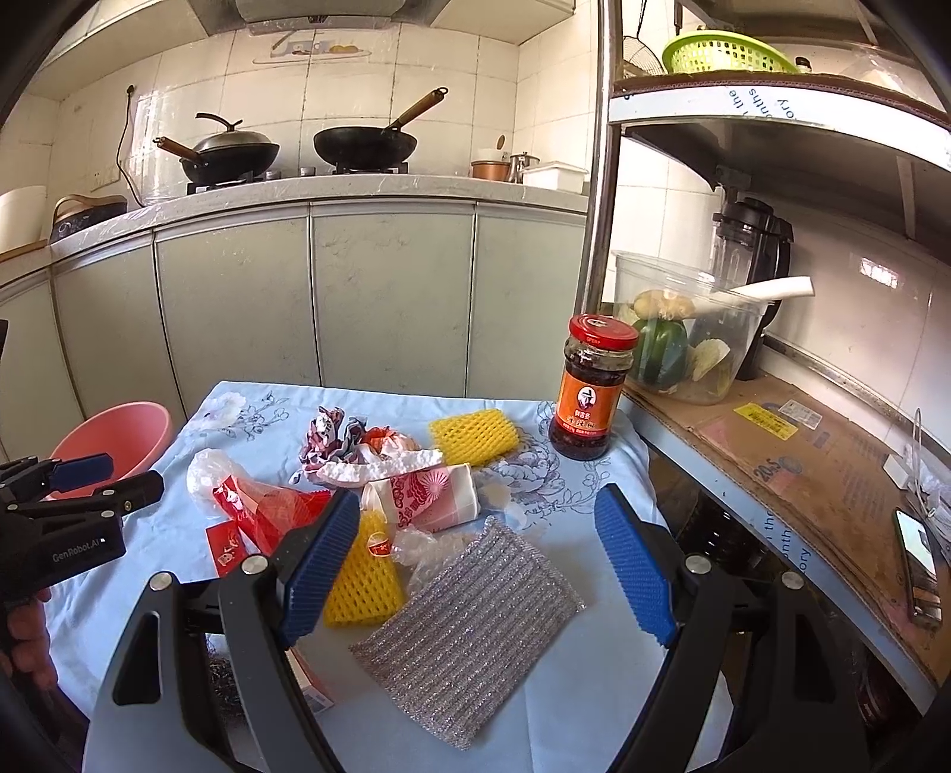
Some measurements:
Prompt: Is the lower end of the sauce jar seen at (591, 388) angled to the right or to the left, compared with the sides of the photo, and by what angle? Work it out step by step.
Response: Ends: lower (573, 459); upper (605, 316)
Result: left by 13°

